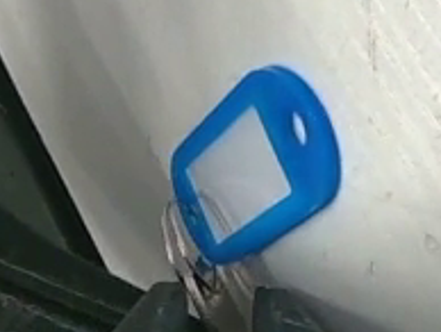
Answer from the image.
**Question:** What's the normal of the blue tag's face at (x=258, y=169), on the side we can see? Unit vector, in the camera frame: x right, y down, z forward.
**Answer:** (-0.84, 0.26, -0.47)

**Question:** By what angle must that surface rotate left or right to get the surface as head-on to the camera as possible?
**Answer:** Turn it right by 59°

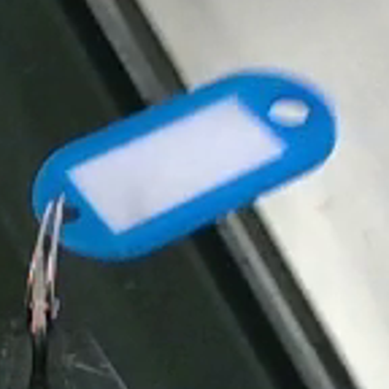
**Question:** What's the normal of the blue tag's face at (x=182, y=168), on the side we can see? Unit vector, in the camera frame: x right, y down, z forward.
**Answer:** (0.09, -0.54, -0.83)

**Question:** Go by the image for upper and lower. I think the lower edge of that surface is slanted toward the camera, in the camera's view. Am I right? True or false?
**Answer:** True

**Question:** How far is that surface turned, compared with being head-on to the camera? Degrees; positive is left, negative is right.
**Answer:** -6

